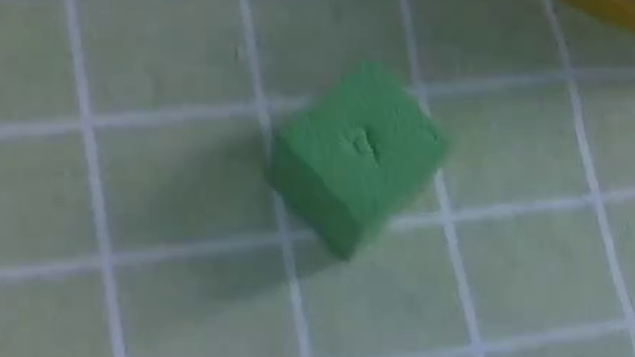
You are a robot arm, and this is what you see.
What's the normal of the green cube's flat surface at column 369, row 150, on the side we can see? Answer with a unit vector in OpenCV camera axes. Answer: [0.15, -0.32, -0.94]
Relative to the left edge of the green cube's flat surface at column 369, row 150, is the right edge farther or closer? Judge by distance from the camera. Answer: Farther.
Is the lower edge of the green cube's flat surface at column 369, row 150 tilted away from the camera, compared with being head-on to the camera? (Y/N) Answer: N
